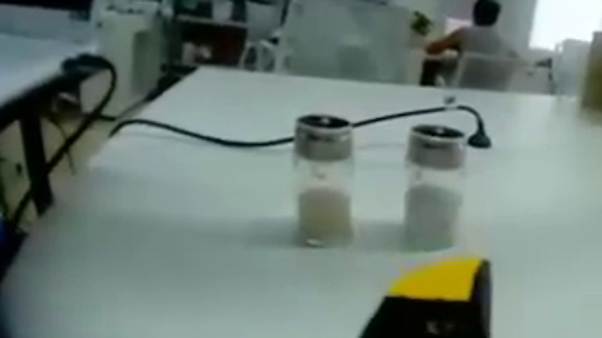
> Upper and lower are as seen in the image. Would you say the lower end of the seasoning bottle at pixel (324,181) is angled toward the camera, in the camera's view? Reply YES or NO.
NO
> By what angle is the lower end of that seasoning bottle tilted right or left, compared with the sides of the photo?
0°
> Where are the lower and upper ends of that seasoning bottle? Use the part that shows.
(327,246) and (326,115)
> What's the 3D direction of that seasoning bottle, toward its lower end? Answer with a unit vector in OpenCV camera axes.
(-0.02, 0.93, 0.37)
